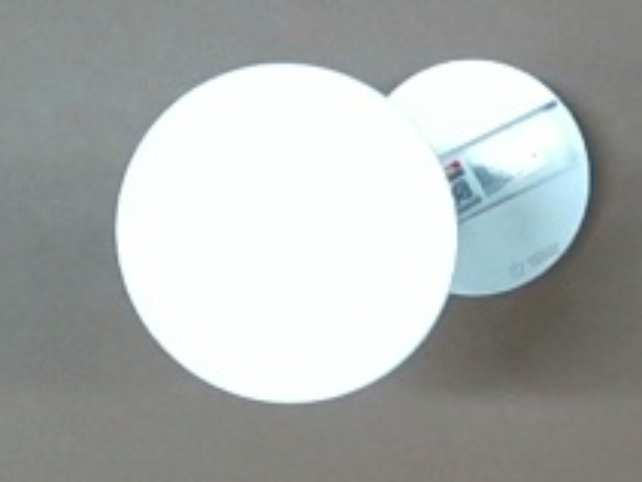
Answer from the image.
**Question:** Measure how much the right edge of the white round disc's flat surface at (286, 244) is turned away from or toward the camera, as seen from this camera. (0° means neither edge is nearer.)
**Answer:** 7° toward

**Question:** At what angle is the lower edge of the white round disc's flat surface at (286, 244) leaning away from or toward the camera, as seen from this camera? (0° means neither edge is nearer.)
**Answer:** 0°

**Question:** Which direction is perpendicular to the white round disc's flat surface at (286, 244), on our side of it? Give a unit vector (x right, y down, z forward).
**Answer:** (-0.10, 0.00, -0.99)

